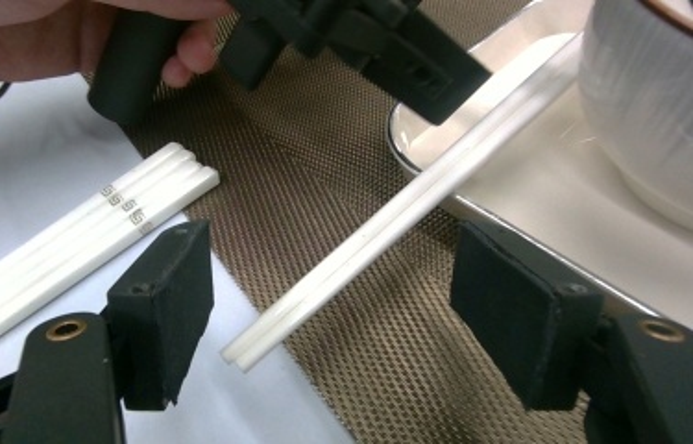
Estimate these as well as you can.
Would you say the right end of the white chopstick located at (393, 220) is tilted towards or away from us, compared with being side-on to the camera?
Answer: Away
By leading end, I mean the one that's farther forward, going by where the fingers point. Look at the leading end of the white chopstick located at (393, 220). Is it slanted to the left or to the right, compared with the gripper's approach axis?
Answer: Right
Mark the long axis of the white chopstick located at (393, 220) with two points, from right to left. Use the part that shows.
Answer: (591, 44) and (230, 364)
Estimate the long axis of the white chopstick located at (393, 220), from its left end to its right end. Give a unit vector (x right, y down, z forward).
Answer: x=0.70, y=-0.59, z=0.40
